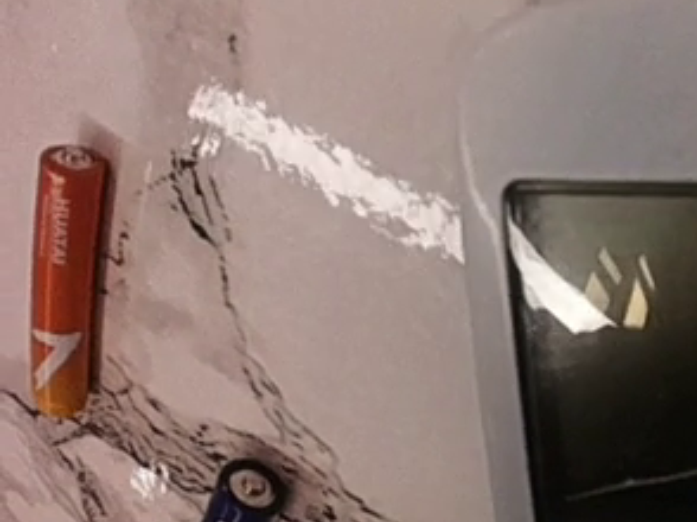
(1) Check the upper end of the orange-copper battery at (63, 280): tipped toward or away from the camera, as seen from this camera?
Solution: Toward
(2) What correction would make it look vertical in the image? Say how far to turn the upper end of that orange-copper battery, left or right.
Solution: Turn it left by 3°
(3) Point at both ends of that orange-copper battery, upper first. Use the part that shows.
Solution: (77, 145) and (60, 416)
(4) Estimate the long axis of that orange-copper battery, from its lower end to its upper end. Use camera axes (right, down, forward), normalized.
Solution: [0.23, -0.87, -0.43]
